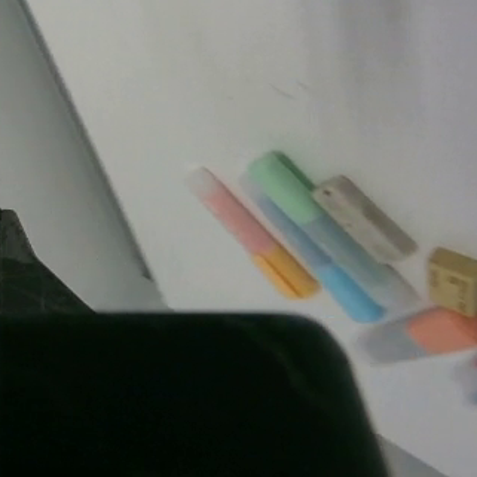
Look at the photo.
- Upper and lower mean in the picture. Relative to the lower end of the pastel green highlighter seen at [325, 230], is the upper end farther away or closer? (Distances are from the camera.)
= closer
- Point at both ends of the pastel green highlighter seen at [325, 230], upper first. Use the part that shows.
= [256, 160] and [404, 310]
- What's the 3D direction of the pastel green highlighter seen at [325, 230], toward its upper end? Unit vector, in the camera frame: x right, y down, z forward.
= [-0.65, -0.71, -0.27]
